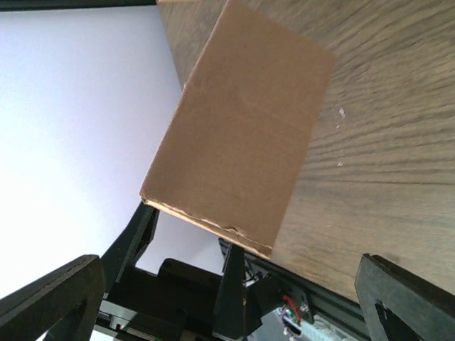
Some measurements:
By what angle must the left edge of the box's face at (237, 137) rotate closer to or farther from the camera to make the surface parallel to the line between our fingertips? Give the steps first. Normal (right, down, forward): [0.18, -0.12, -0.98]
Line between the fingertips: [1.00, 0.00, -0.01]
Result: turn it 11° farther from the camera
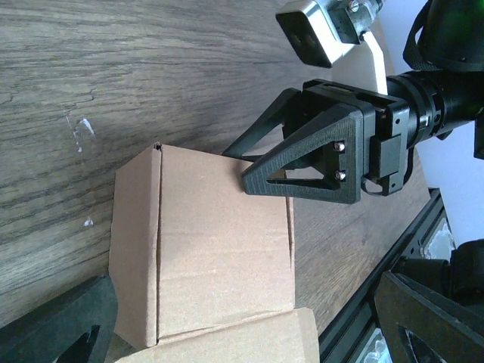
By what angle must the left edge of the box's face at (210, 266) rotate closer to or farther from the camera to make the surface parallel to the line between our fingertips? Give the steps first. Normal (right, down, forward): [0.64, -0.19, -0.74]
Line between the fingertips: [1.00, -0.01, -0.02]
Result: turn it 41° farther from the camera
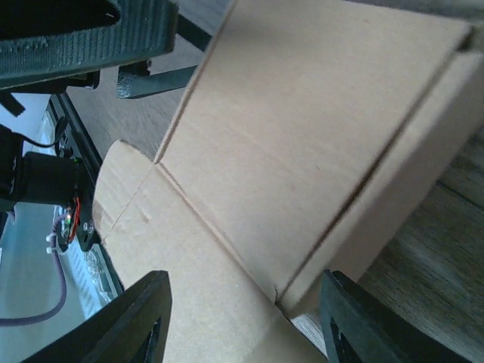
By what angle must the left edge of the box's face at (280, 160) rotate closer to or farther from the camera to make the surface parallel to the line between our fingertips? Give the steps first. Normal (right, down, forward): [-0.62, -0.17, -0.77]
Line between the fingertips: [1.00, 0.00, -0.01]
Result: turn it 38° closer to the camera
